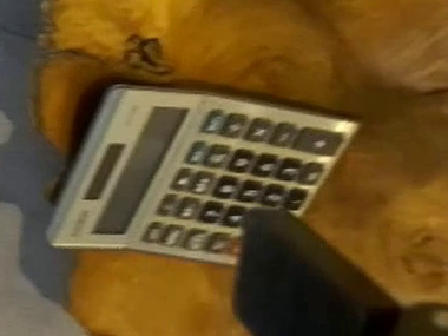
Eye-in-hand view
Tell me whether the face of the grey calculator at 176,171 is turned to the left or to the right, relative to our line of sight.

To the right.

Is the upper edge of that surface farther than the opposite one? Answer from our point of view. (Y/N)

N

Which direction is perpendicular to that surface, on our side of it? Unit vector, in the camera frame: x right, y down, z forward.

x=0.46, y=0.55, z=-0.70

